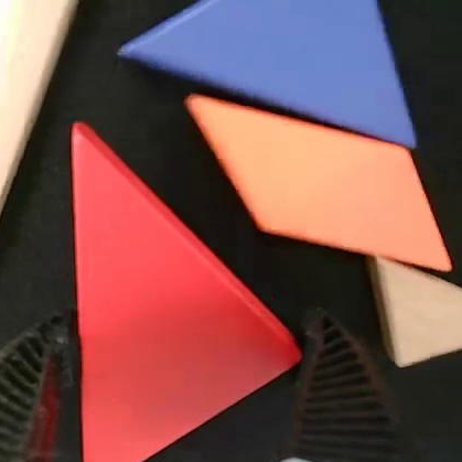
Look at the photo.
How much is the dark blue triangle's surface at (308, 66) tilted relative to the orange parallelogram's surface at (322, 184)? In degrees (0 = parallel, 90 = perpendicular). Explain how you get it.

Normal (right, down, forward): (0.17, 0.41, -0.90)
Other normal: (0.20, 0.38, -0.90)
Result: 2 degrees

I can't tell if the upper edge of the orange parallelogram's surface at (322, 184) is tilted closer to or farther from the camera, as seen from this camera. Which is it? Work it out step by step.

Normal (right, down, forward): (0.20, 0.38, -0.90)
Result: closer

